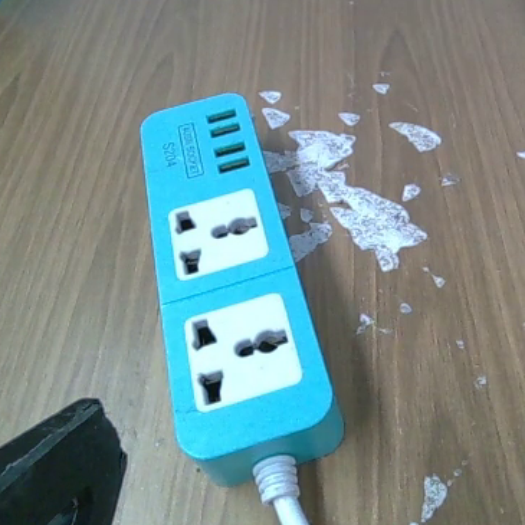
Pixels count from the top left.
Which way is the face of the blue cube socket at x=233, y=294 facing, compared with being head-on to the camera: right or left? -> left
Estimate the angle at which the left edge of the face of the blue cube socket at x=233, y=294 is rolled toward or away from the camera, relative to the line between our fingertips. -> away by 5°
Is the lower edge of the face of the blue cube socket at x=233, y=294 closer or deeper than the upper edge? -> closer
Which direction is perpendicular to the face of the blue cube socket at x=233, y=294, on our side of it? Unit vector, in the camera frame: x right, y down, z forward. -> (-0.21, -0.54, -0.81)
